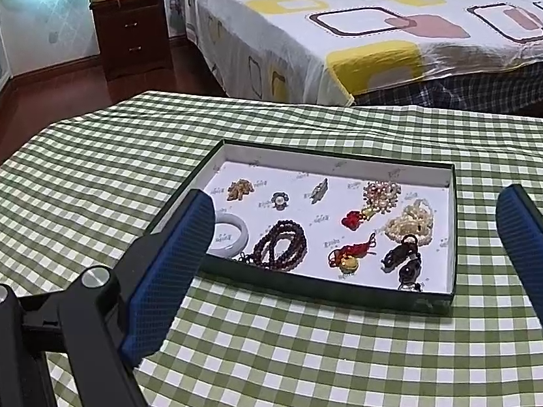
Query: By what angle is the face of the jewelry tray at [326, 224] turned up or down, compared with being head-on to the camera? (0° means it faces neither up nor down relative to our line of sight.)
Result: 45° up
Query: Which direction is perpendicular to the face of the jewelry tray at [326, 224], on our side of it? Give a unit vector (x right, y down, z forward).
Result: [-0.12, -0.75, -0.65]
